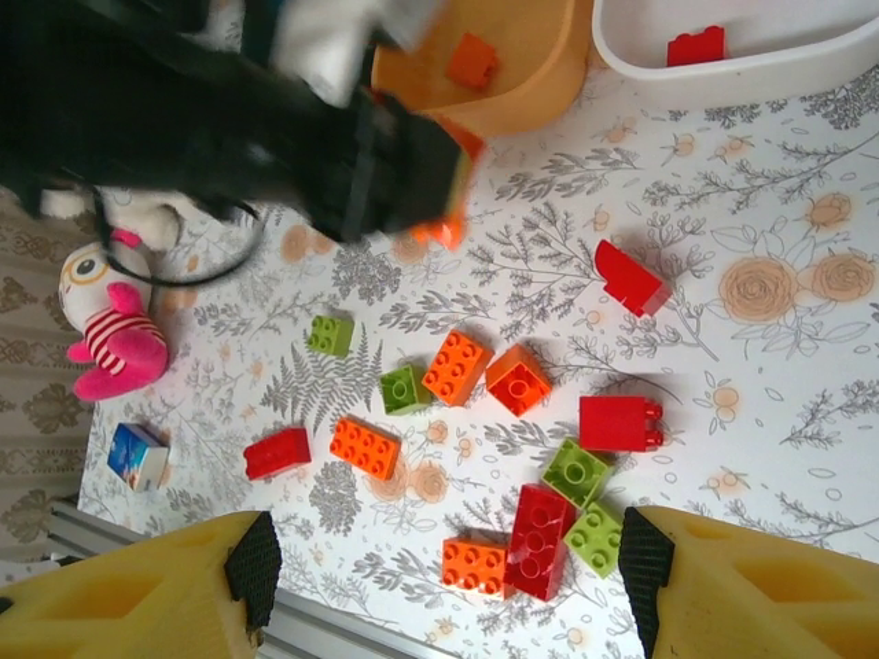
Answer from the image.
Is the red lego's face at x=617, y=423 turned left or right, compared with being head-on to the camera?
left
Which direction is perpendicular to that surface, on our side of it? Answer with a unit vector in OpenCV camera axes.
(-0.53, -0.18, -0.83)
